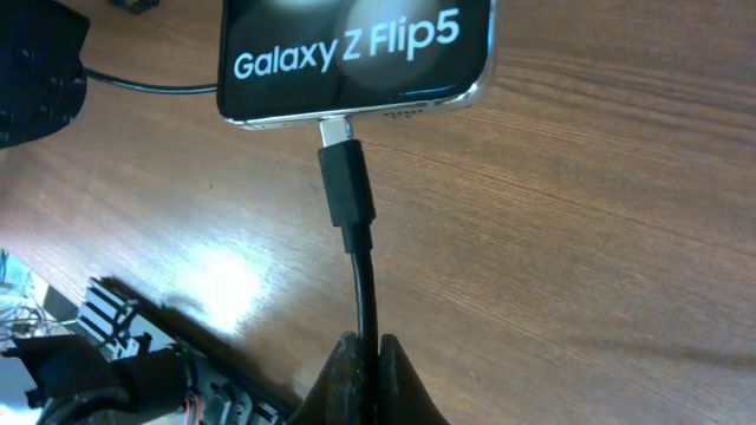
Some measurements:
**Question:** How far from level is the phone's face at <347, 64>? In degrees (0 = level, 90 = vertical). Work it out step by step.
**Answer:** Normal (right, down, forward): x=-0.37, y=-0.03, z=-0.93
Up: x=-0.41, y=-0.12, z=-0.91
Result: 6°

